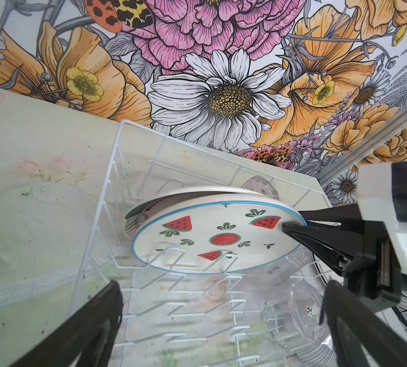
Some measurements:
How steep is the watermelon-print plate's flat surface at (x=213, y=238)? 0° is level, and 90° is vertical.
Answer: 89 degrees
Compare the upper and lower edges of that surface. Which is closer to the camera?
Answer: The upper edge
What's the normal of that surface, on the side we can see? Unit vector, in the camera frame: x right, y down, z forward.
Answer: x=0.06, y=0.77, z=-0.64
